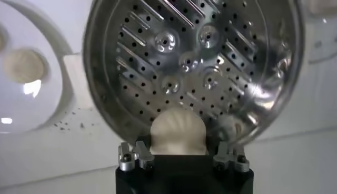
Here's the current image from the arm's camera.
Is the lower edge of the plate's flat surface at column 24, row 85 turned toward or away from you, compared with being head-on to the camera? Away from me.
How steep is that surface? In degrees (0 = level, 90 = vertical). 3°.
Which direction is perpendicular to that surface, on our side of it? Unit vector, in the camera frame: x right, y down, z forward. (0.01, 0.34, -0.94)
